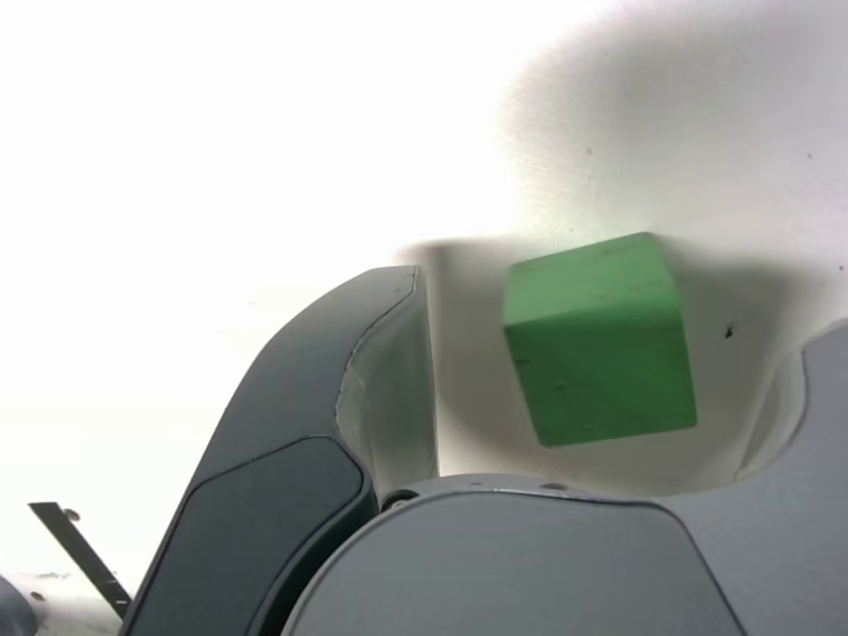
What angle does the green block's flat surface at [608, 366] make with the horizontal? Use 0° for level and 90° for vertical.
3°
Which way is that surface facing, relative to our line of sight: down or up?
down
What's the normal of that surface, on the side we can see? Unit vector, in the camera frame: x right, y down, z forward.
x=-0.17, y=0.42, z=-0.89
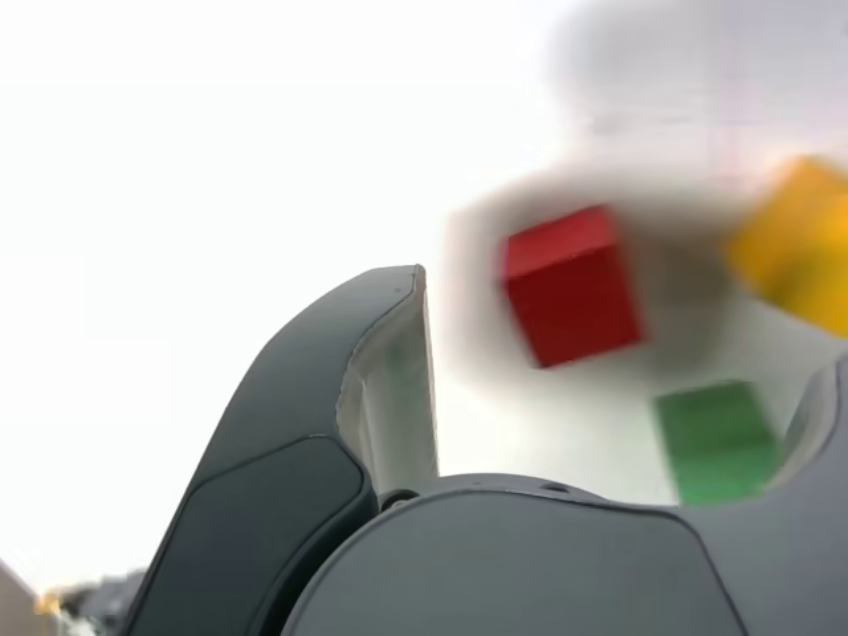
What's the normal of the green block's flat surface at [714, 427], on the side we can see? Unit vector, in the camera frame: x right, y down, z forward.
x=-0.39, y=-0.82, z=-0.42
